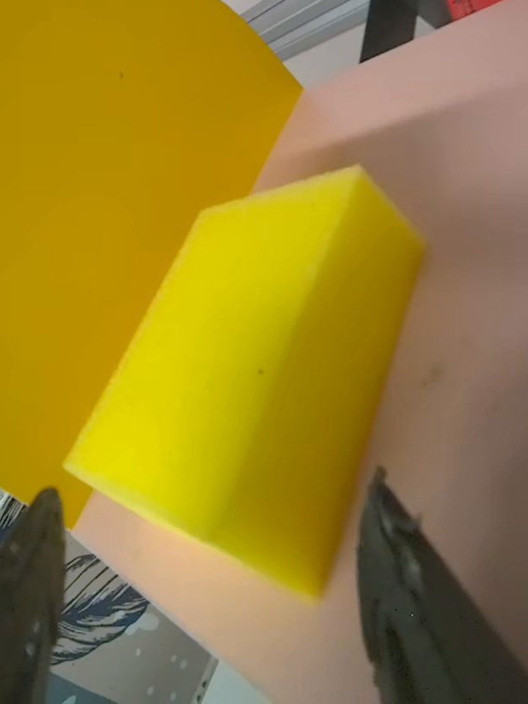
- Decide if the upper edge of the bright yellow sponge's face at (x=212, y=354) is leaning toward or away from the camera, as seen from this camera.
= away
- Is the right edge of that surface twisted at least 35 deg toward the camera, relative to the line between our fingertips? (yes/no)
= yes
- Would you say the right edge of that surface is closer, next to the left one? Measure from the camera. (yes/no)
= yes
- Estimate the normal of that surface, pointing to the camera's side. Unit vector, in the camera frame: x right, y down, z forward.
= x=-0.64, y=-0.50, z=-0.57
